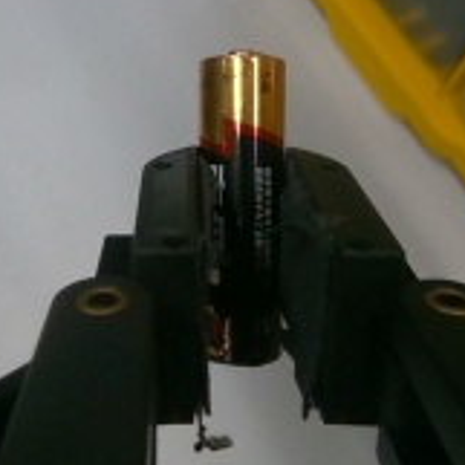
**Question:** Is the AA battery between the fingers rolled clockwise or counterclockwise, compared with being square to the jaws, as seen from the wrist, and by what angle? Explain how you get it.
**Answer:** Ends: upper (x=246, y=53); lower (x=243, y=364)
Axis, lower to upper (right, down, forward): (0.01, -1.00, -0.08)
Fingers: (-0.08, -0.40, 0.91)
Result: 0 degrees

